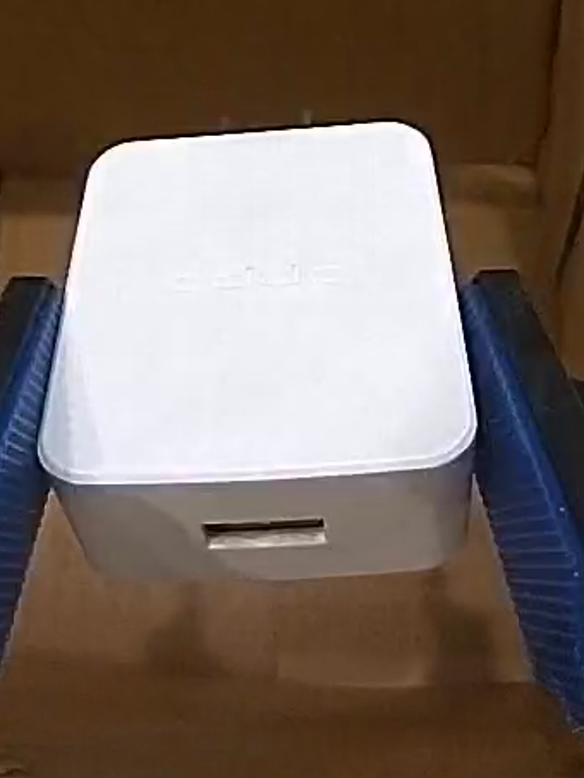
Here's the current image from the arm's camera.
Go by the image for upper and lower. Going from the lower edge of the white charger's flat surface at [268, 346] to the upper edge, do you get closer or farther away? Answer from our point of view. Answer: farther away
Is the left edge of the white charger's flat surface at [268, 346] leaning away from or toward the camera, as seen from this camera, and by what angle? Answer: away from the camera by 6 degrees
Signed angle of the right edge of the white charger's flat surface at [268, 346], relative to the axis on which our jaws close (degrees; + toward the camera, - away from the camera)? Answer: 6
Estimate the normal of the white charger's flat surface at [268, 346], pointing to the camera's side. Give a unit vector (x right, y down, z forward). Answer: x=-0.07, y=-0.52, z=-0.85
